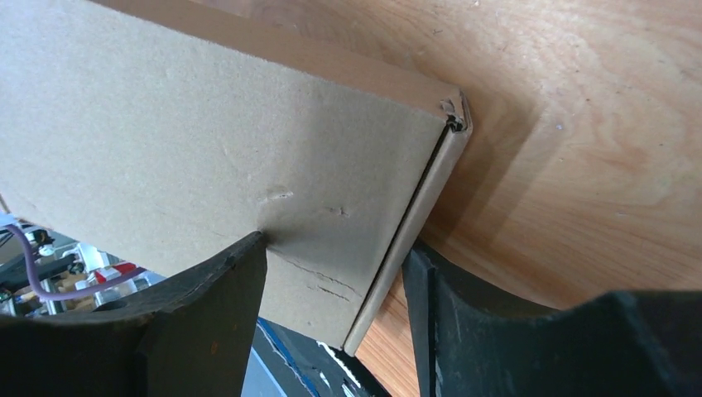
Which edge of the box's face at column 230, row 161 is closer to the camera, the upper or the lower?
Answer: Upper
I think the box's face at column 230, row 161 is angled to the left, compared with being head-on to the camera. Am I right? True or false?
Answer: True
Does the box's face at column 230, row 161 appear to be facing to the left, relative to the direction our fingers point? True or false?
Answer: True
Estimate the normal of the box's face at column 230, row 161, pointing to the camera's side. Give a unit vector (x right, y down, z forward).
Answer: x=-0.24, y=0.49, z=-0.84
